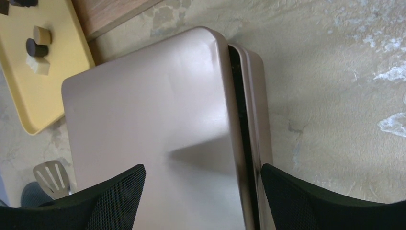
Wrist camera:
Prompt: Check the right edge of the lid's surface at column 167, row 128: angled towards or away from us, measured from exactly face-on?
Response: Towards.

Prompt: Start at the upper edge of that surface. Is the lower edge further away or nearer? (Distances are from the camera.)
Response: Further away.

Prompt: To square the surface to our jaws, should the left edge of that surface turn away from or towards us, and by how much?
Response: Turn it towards us by 28°.

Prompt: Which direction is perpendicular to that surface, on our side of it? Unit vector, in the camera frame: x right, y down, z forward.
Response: [-0.48, 0.13, -0.87]

